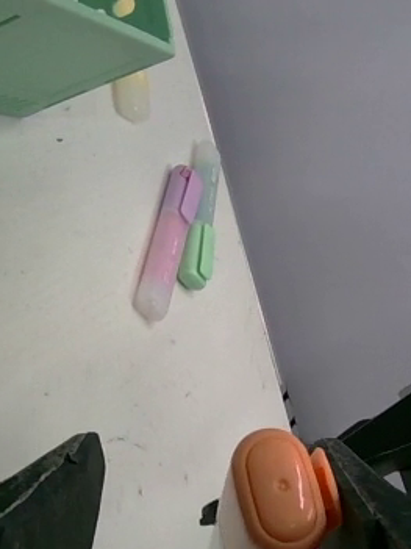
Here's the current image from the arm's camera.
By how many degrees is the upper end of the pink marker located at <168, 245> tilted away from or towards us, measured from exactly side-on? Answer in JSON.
{"direction": "away", "degrees": 38}
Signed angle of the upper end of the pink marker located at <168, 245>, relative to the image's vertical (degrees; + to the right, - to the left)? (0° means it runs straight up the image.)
17
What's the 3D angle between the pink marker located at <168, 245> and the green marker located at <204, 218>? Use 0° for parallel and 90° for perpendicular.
7 degrees
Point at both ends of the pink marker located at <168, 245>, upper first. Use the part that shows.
<191, 168> and <145, 319>
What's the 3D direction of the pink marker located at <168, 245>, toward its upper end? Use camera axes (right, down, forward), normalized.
x=0.21, y=-0.78, z=0.59
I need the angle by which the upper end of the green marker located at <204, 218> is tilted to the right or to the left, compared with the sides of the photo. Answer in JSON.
{"direction": "right", "degrees": 7}
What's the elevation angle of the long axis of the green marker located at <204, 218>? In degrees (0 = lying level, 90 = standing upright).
2 degrees
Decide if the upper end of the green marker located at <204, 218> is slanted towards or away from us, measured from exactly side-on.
away
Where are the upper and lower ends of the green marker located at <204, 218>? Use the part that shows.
<213, 142> and <195, 290>
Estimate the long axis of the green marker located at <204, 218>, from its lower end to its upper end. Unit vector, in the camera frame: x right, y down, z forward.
x=0.10, y=-0.81, z=0.57
